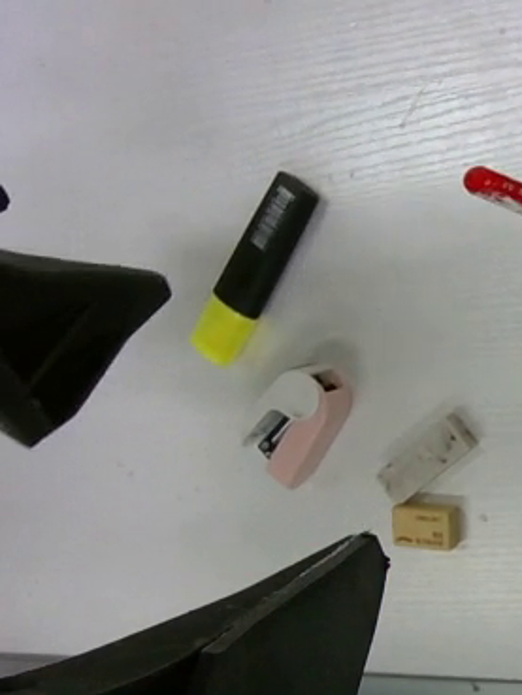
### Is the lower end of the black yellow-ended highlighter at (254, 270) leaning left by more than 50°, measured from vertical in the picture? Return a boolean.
false

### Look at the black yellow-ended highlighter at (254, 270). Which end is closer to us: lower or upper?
the upper end

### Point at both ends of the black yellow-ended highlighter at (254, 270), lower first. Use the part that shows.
(208, 360) and (300, 180)

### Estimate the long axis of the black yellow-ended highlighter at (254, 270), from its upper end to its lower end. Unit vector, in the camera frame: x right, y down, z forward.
x=-0.42, y=0.82, z=0.38

